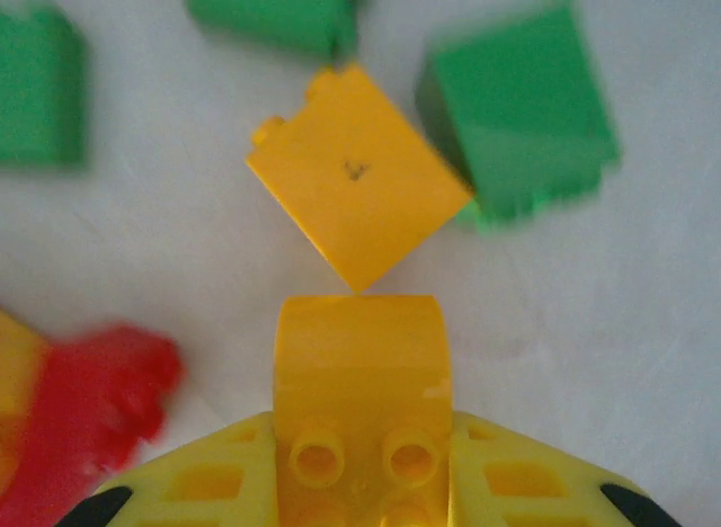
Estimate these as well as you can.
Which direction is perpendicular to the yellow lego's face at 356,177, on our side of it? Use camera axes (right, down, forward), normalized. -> (-0.01, 0.06, -1.00)
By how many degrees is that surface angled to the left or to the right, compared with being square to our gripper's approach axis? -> 1 deg to the left
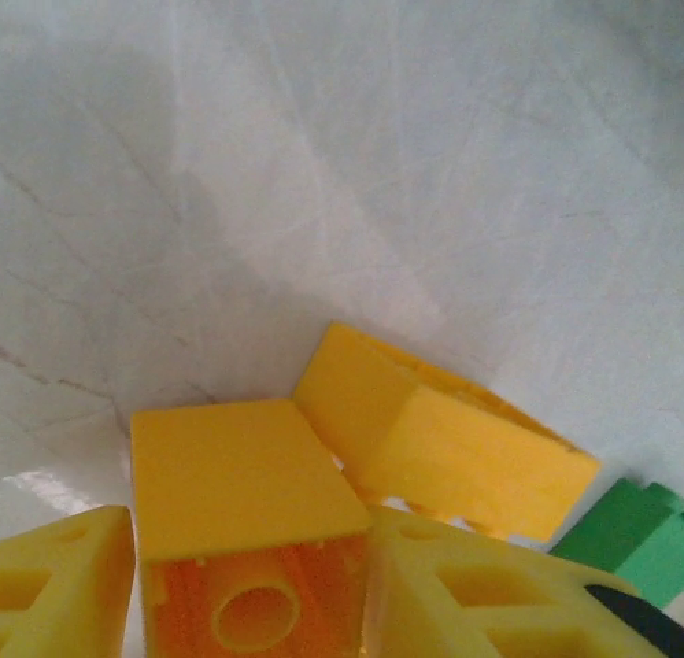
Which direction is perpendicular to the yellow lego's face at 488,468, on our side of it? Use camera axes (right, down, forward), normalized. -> (0.42, 0.28, -0.86)
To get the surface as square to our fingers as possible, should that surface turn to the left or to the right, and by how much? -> Turn it 14 deg to the left
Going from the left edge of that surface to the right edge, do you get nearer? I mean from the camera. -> Nope
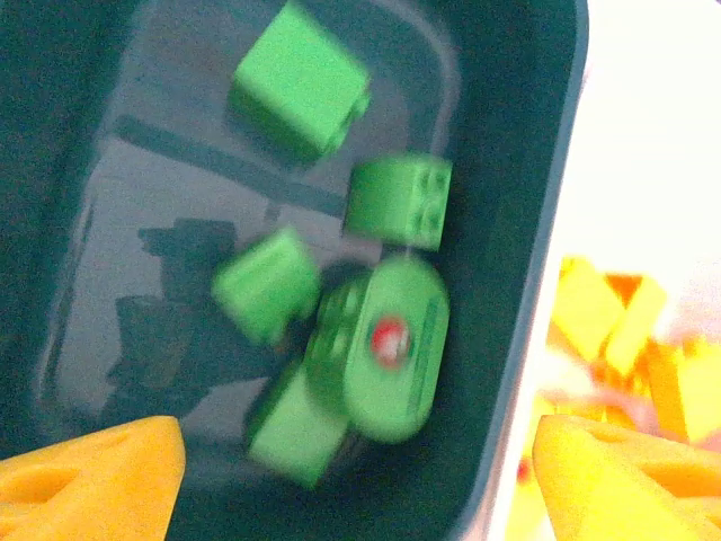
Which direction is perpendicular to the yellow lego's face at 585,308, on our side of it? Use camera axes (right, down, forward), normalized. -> (0.34, 0.03, -0.94)
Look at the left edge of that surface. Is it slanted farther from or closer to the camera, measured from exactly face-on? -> Closer to the camera
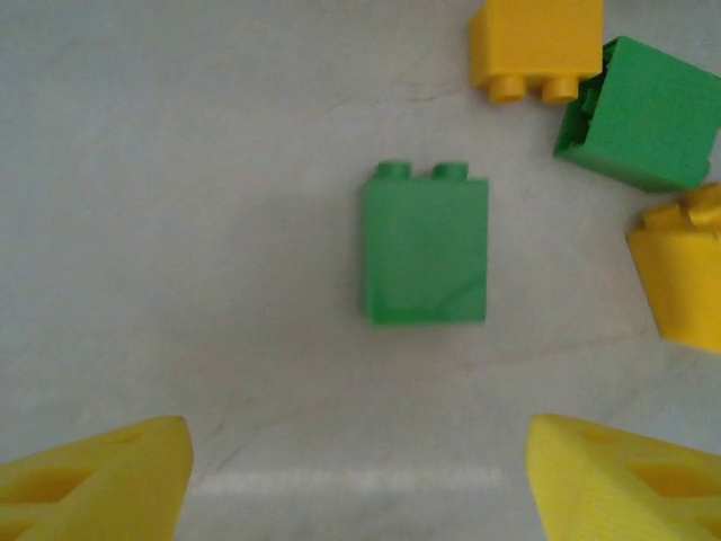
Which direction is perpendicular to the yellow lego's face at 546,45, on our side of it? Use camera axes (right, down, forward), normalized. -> (0.13, 0.12, -0.98)
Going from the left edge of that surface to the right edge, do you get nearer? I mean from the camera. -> Nope
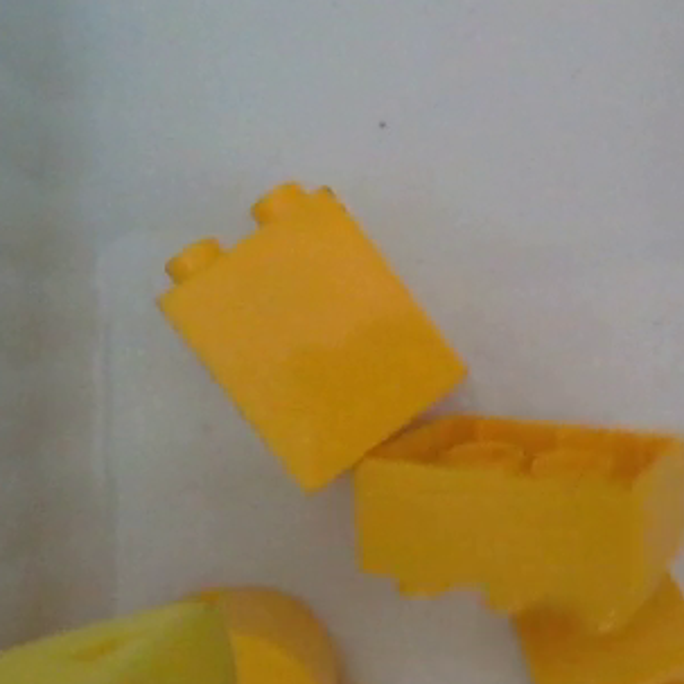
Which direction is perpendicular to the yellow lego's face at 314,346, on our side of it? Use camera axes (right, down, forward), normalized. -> (-0.06, -0.05, -1.00)
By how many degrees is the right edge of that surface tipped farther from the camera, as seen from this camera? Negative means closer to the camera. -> -5
